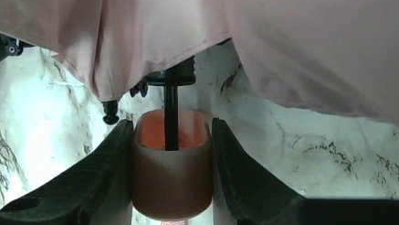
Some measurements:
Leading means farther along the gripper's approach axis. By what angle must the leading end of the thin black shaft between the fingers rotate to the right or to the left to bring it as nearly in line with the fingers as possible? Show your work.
Ends: upper [170, 86]; lower [172, 150]
Axis, lower to upper (right, down, forward): [-0.05, -0.96, 0.29]
Fingers: [-0.02, -0.82, 0.58]
Result: turn it right by 2°
